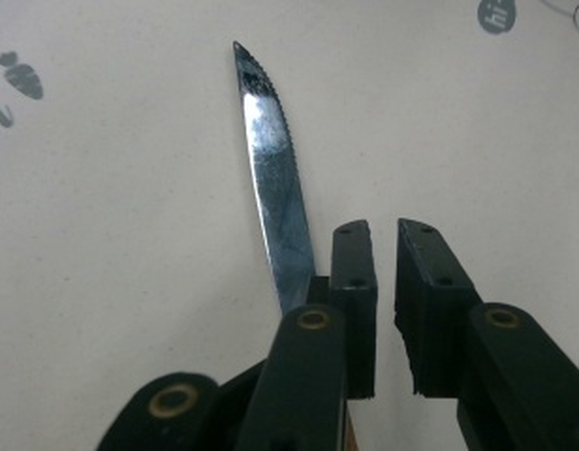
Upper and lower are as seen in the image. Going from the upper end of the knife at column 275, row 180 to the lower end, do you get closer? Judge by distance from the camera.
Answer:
yes
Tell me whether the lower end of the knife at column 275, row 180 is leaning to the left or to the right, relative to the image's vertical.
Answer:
right
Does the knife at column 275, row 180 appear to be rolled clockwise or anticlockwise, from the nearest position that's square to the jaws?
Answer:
anticlockwise
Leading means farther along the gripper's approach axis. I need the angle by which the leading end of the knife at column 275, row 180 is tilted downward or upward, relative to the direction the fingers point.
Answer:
57° up
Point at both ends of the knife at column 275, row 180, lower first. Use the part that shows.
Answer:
column 301, row 309 and column 248, row 40
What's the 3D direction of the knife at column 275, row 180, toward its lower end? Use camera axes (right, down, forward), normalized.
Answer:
[0.19, 0.94, -0.30]
